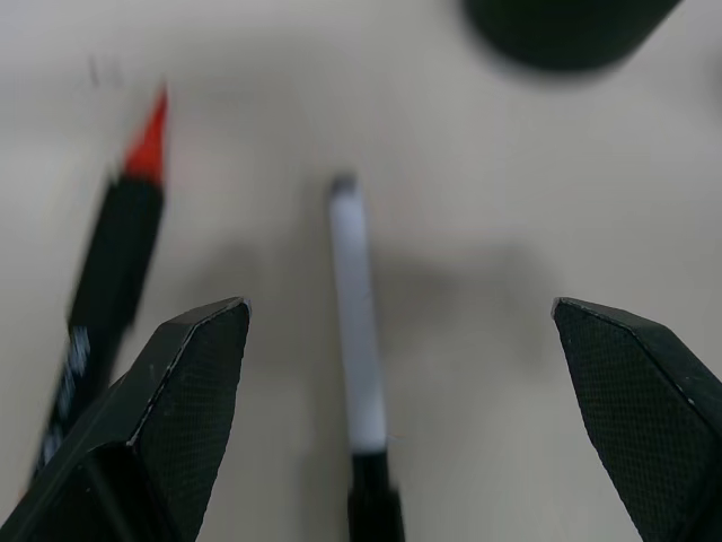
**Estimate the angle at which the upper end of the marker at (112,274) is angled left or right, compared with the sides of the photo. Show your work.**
Ends: upper (168,91); lower (52,478)
Result: 17 degrees right.

